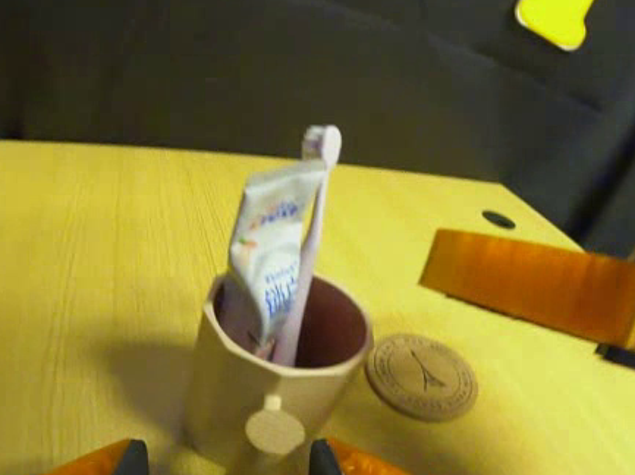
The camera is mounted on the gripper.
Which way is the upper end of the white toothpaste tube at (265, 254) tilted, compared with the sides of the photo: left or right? right
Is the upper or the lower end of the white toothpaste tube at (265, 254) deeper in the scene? the lower end
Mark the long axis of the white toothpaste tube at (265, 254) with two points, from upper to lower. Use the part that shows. (285, 154) and (244, 353)
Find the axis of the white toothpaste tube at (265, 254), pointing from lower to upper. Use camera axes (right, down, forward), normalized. (0.20, -0.94, -0.27)
